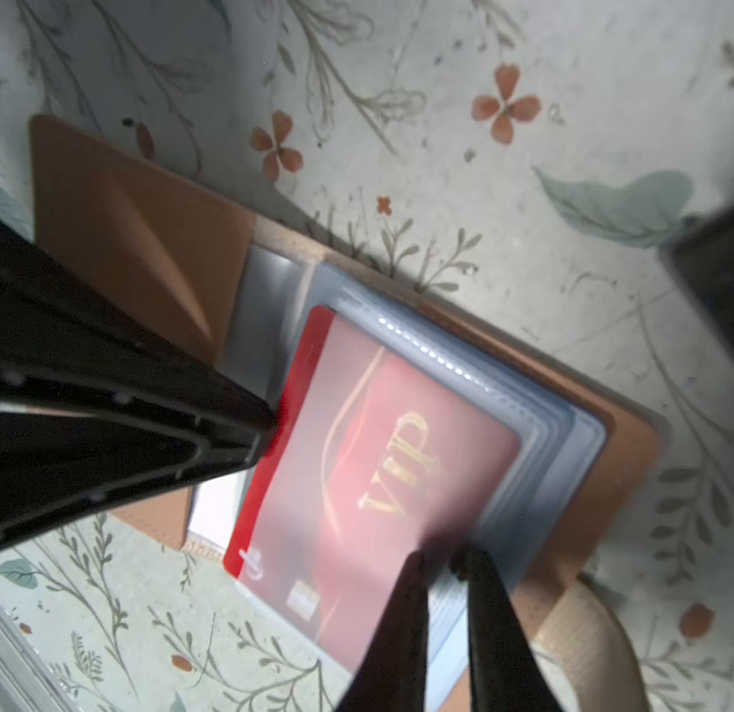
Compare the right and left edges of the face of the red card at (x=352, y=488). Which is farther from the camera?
The left edge
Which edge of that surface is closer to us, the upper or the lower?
The upper edge
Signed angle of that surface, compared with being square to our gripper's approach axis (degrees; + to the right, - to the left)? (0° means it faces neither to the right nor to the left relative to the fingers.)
-14
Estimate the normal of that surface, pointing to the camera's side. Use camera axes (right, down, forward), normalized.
(-0.44, 0.19, -0.88)
